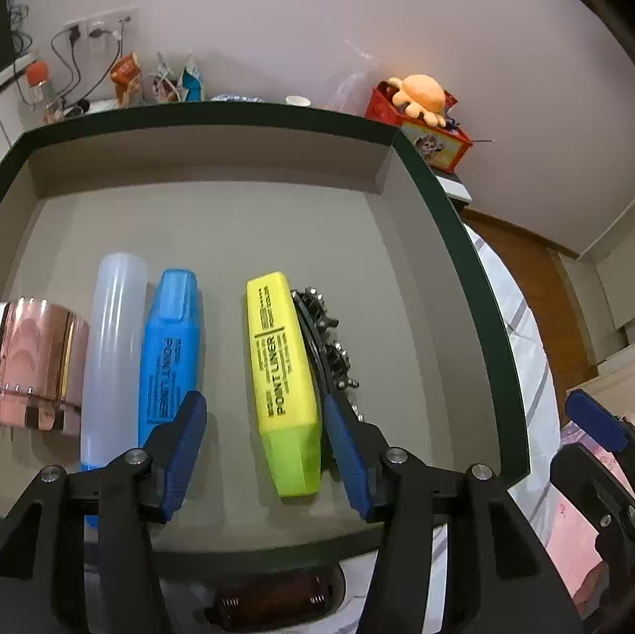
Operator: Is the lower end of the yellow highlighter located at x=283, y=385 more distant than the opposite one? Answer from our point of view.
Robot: Nope.
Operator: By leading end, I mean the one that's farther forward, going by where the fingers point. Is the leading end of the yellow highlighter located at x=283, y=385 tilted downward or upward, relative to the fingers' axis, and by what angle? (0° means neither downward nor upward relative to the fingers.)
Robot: 50° up.
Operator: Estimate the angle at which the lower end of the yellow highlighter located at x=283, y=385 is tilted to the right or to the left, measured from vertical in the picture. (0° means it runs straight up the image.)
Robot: 10° right.
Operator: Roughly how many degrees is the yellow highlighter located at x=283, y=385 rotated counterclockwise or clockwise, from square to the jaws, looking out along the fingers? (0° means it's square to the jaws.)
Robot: 11° CCW.
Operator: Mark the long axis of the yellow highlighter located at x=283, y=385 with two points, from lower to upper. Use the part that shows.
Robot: x=302, y=495 and x=263, y=274
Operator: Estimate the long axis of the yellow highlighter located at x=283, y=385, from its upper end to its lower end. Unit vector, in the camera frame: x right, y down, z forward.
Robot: (0.22, 0.90, -0.39)
